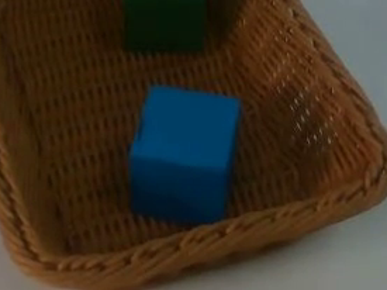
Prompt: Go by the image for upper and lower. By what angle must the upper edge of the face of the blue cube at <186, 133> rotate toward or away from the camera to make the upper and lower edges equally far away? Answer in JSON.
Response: {"turn": "toward", "degrees": 40}

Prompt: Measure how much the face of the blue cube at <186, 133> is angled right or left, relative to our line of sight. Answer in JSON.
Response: {"direction": "right", "degrees": 3}

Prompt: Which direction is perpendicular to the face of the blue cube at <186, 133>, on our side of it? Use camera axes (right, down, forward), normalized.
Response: x=0.04, y=-0.63, z=-0.78

